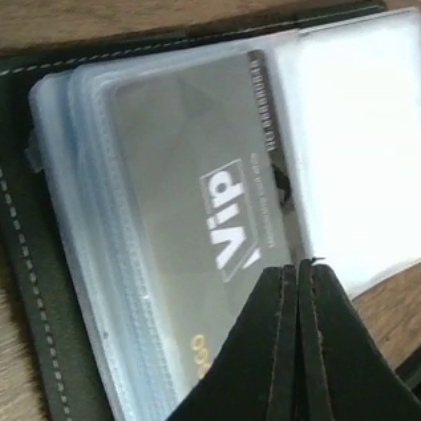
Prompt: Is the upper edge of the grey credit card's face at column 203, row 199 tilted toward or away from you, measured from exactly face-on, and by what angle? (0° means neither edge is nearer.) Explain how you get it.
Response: Normal (right, down, forward): x=0.65, y=0.11, z=-0.75
Result: 7° toward

